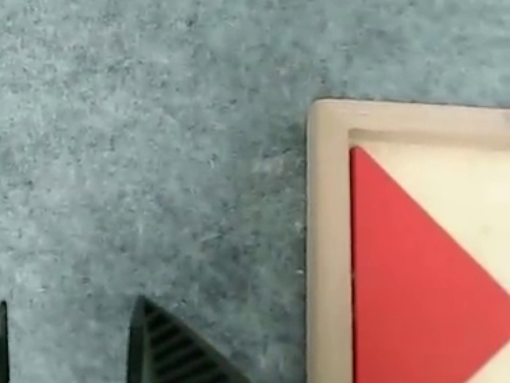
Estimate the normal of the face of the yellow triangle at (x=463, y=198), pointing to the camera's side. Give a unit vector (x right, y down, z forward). (0.21, -0.21, -0.95)
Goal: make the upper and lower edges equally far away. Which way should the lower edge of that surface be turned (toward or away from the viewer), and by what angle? turn it away from the viewer by 13°
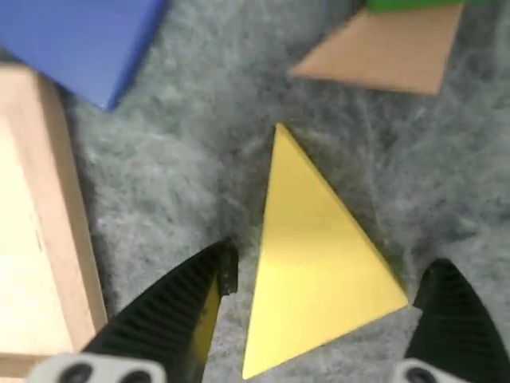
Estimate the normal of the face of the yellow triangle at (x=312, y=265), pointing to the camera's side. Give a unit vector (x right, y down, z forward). (-0.10, 0.40, -0.91)
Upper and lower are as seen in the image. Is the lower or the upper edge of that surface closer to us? the upper edge
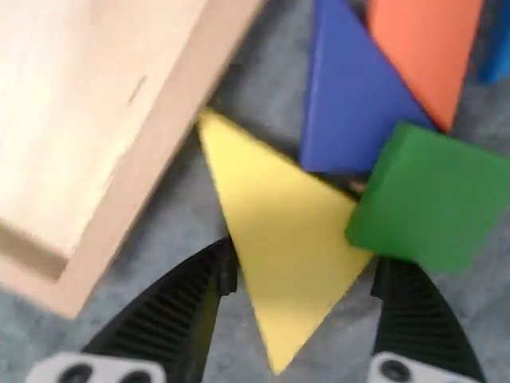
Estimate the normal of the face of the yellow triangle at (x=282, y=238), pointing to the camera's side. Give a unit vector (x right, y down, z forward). (0.00, 0.35, -0.94)
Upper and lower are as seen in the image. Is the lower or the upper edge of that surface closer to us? the upper edge
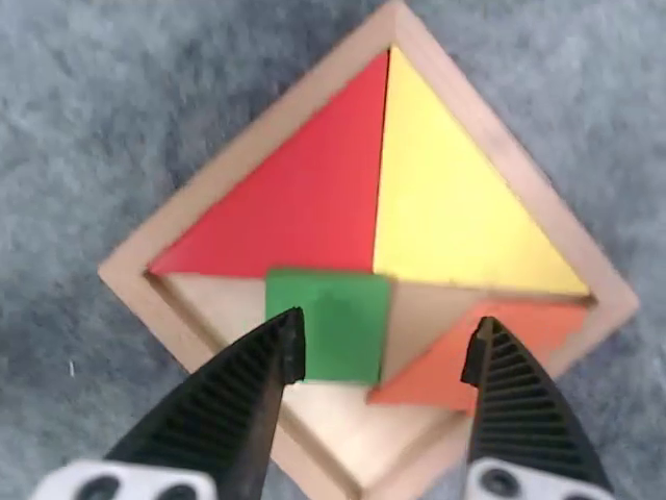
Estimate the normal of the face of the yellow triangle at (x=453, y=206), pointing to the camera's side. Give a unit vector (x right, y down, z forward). (-0.01, 0.09, -1.00)
